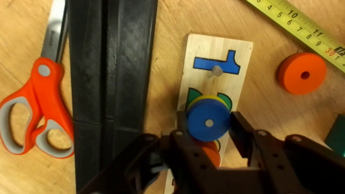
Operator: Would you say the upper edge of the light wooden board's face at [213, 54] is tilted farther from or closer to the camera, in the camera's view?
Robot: Closer
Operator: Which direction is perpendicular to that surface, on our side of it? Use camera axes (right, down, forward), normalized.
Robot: (-0.09, 0.41, -0.91)
